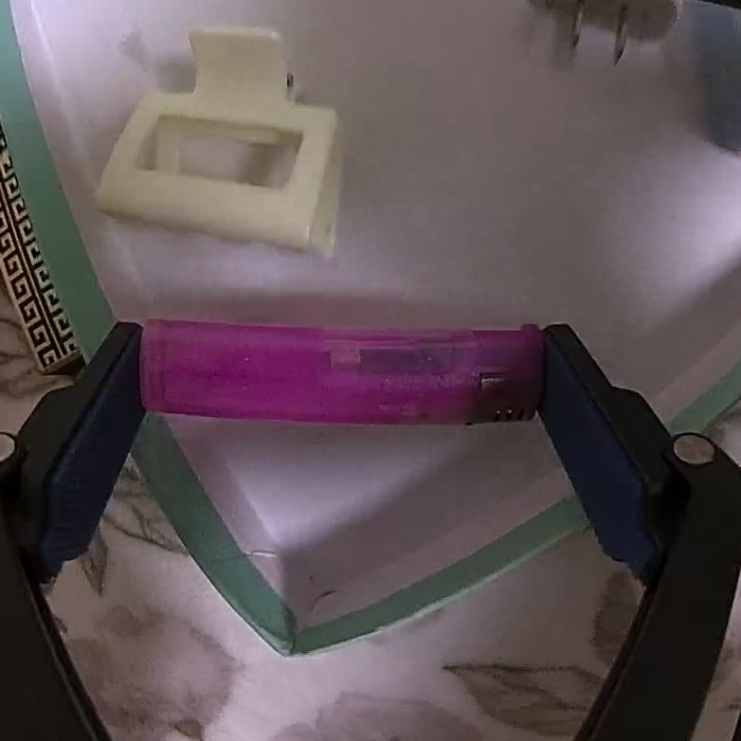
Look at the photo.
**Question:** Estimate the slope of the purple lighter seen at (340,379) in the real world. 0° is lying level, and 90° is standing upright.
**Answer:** 9 deg.

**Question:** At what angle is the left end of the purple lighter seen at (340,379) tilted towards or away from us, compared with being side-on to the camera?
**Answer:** Towards us by 2 deg.

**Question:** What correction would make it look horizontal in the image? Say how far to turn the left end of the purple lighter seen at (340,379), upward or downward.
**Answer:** Turn it downward by 2 deg.

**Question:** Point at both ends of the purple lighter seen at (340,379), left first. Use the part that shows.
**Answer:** (135,365) and (545,376)

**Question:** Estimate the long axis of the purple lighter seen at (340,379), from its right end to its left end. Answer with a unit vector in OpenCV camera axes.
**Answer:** [-1.00, -0.02, -0.09]

